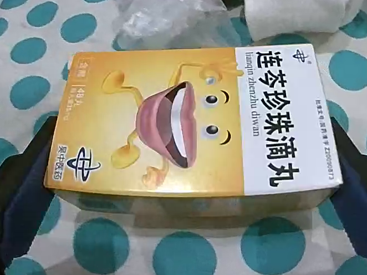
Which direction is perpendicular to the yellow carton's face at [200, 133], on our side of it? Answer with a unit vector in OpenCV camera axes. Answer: [-0.10, -0.37, -0.92]
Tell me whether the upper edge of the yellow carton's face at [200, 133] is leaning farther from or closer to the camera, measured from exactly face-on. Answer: farther
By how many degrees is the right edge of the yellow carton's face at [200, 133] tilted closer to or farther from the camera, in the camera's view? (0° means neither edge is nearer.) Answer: closer by 4°
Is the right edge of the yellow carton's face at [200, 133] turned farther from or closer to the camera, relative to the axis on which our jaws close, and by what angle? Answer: closer by 5°
